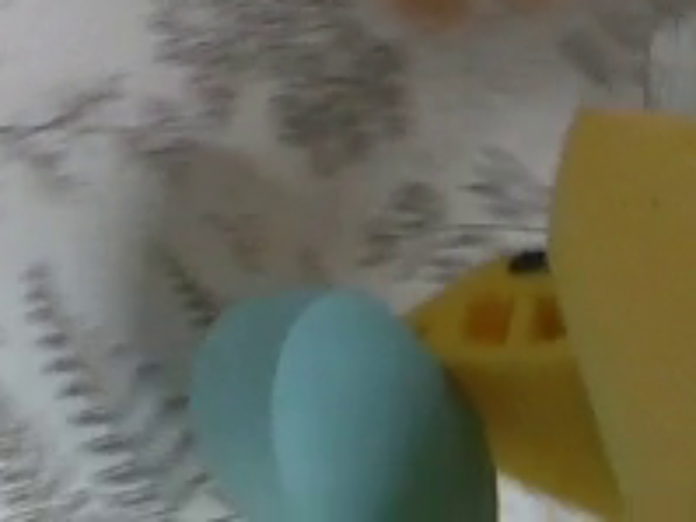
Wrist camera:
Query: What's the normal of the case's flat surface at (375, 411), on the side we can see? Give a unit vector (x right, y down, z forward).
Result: (0.68, -0.07, -0.73)
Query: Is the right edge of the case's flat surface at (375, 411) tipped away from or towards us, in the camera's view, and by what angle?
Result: 43 degrees away from us
